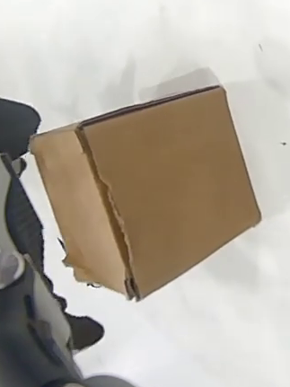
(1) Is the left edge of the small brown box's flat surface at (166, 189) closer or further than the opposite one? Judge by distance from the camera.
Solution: Closer.
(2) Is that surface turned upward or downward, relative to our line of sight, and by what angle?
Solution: Downward by 5°.
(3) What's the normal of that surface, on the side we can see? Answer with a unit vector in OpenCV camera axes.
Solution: x=0.47, y=0.08, z=-0.88
